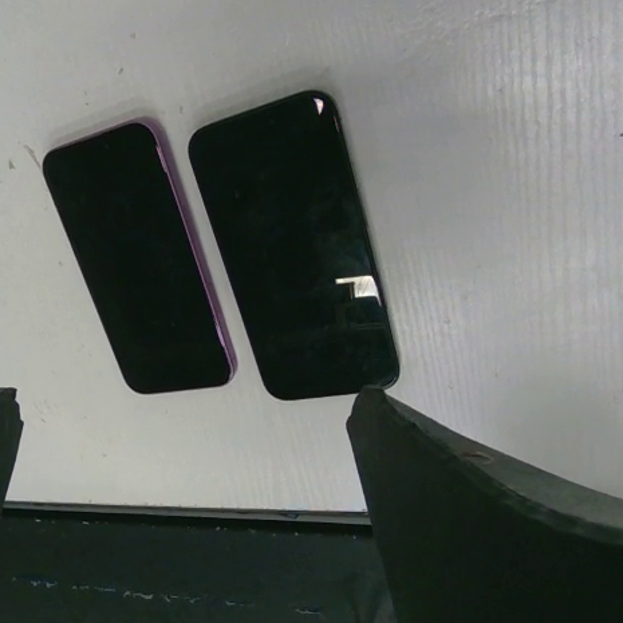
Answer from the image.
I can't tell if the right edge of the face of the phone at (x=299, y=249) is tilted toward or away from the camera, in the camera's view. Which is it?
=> toward
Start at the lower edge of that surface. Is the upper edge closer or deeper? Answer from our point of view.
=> closer
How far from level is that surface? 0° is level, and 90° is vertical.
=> 1°
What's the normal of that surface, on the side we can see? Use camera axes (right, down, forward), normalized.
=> (-0.18, 0.38, -0.91)
